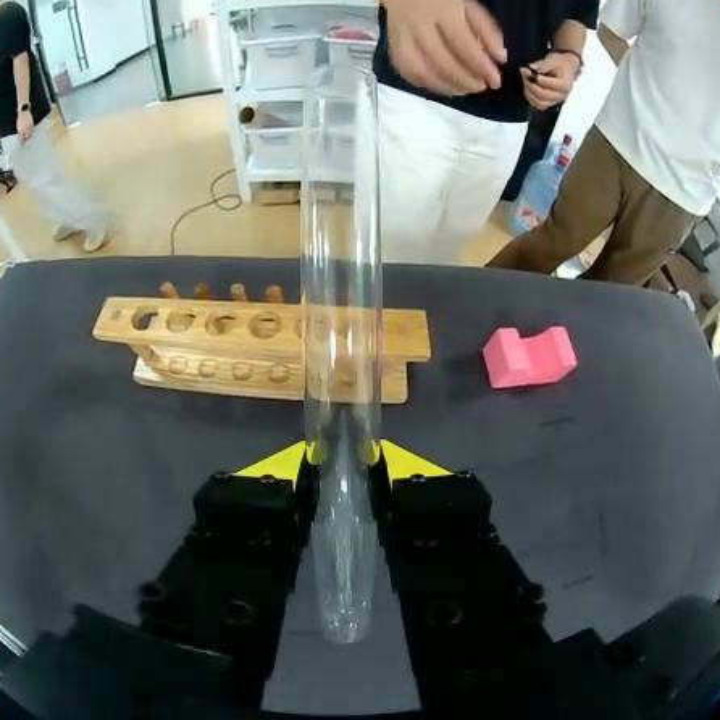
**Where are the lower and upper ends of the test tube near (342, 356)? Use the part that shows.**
(347, 643) and (344, 66)

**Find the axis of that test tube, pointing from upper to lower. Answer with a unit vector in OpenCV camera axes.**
[0.00, 0.99, 0.14]

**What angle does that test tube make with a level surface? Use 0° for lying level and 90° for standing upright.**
34 deg

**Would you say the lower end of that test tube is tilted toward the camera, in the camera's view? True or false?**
false

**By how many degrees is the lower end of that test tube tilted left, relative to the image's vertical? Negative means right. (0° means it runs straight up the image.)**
0

